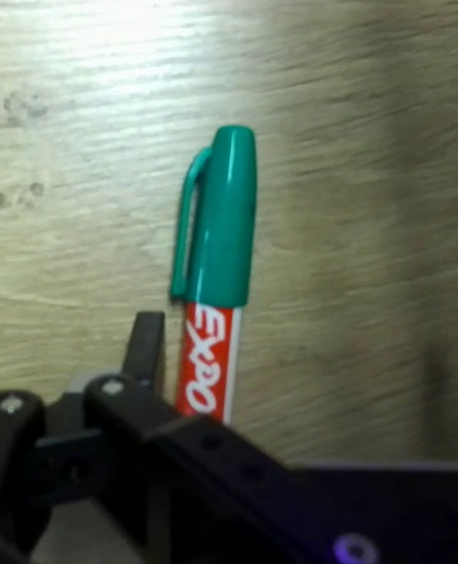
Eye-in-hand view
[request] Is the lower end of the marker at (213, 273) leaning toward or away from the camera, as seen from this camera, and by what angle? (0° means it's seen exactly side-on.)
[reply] 4° away
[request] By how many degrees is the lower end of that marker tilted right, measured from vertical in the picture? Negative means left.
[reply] -3
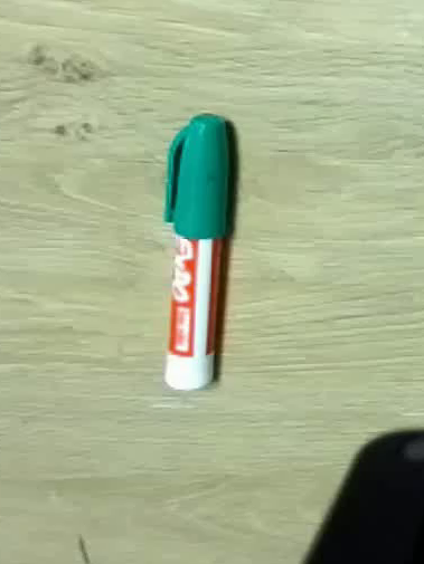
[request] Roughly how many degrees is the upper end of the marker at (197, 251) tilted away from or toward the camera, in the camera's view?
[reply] 27° toward
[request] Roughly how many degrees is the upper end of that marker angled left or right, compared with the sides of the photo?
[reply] 1° right
